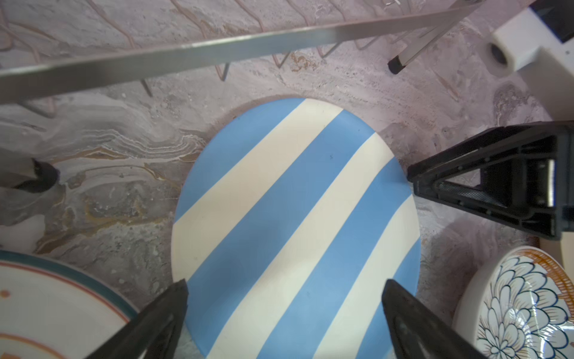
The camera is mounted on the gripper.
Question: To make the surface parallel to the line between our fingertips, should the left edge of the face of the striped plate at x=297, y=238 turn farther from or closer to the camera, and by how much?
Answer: turn it 19° farther from the camera

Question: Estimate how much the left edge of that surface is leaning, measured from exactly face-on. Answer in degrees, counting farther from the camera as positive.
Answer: -23

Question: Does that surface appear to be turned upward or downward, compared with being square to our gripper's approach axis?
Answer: upward

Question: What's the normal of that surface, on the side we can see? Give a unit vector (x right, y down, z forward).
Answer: [0.34, -0.16, -0.93]

